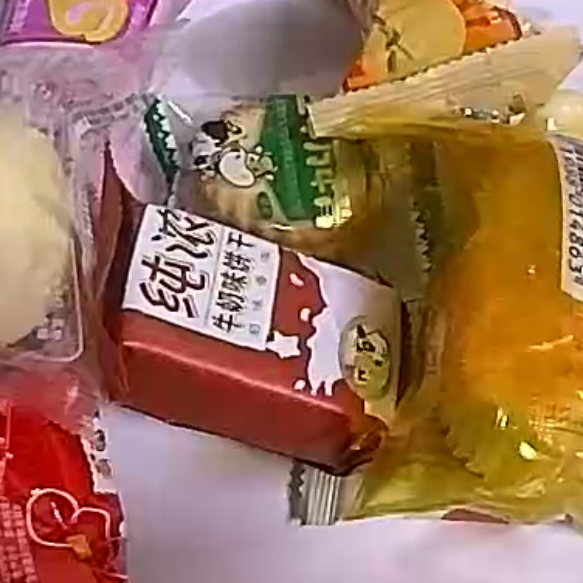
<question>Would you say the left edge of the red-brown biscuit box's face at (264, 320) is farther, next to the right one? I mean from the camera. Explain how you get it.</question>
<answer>Normal (right, down, forward): [0.39, -0.55, -0.74]
Result: Nope.</answer>
